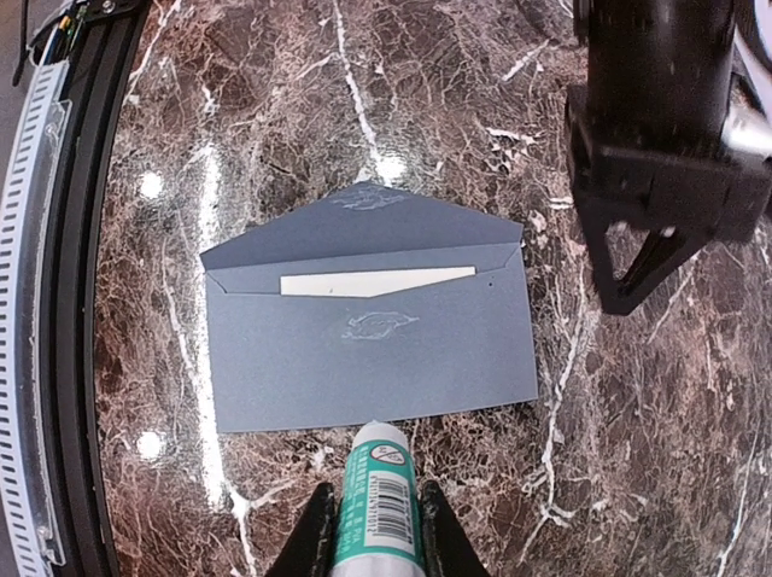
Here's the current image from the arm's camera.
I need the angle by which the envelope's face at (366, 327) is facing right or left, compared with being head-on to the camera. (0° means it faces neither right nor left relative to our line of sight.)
1° right

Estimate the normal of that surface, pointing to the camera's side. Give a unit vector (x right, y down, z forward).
x=0.07, y=-0.14, z=-0.99

